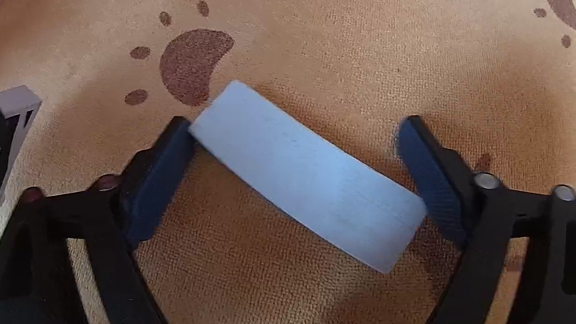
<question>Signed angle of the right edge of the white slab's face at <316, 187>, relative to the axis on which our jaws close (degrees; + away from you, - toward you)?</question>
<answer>-4</answer>
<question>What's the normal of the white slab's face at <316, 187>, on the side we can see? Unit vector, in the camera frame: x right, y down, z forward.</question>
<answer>x=-0.09, y=-0.21, z=-0.97</answer>
